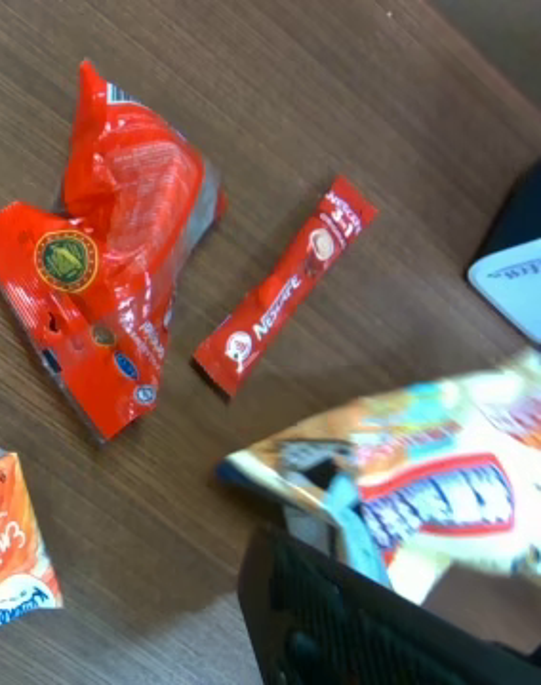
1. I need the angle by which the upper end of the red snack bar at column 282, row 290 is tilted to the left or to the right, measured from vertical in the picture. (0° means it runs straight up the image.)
39° right
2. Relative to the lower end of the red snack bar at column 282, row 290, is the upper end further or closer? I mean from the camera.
further
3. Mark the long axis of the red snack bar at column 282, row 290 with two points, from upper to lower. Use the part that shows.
column 365, row 189 and column 209, row 381
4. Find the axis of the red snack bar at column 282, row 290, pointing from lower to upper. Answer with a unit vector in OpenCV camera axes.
(0.48, -0.67, 0.56)
